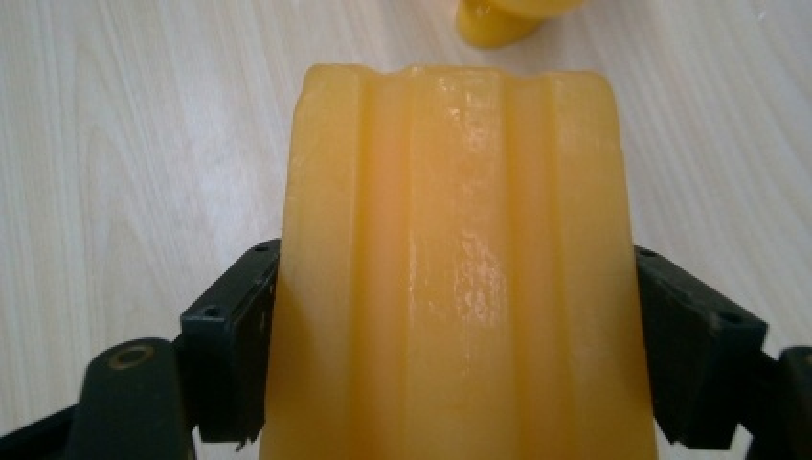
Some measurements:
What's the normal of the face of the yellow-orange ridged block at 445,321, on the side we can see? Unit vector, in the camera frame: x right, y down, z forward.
[-0.02, -0.16, -0.99]
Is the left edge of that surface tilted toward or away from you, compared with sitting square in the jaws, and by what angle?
Away by 2 deg.
